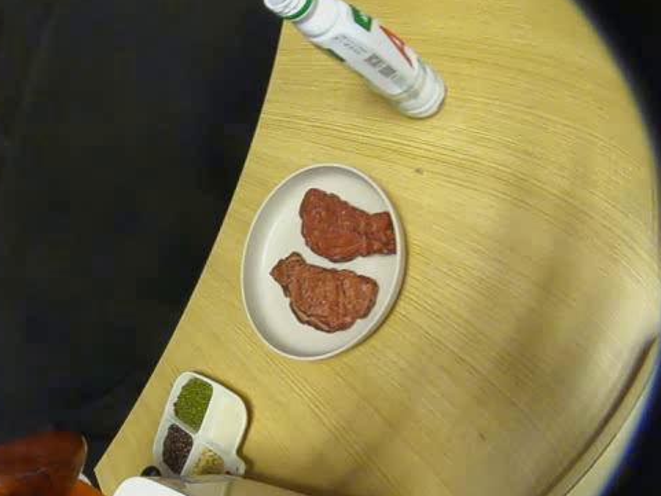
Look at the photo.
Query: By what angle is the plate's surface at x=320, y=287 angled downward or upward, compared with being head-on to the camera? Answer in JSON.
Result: {"direction": "up", "degrees": 9}
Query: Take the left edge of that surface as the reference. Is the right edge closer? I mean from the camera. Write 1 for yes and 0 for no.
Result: 1
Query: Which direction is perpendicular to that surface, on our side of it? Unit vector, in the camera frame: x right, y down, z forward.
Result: x=-0.59, y=-0.18, z=-0.79
